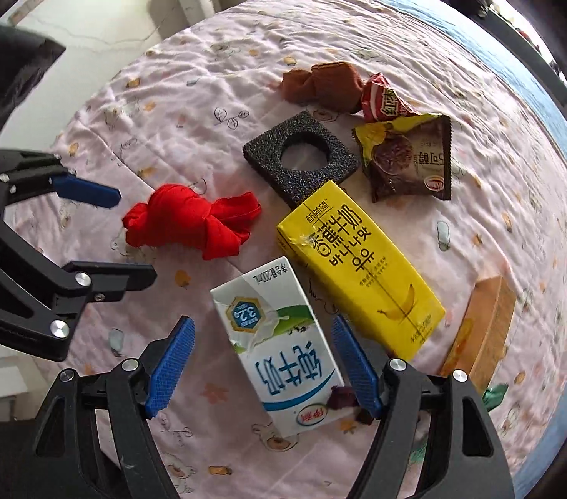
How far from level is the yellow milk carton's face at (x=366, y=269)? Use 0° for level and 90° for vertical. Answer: 1 degree
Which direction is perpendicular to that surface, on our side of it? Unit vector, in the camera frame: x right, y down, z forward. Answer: x=-0.02, y=-0.21, z=-0.98
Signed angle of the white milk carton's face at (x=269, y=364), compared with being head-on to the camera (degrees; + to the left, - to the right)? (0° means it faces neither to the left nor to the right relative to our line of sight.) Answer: 8
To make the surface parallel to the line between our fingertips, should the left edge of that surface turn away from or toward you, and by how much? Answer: turn it toward me by 10 degrees
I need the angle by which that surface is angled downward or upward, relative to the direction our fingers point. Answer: up by 22 degrees
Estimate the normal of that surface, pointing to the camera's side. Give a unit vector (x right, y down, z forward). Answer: x=-0.08, y=-0.16, z=-0.98
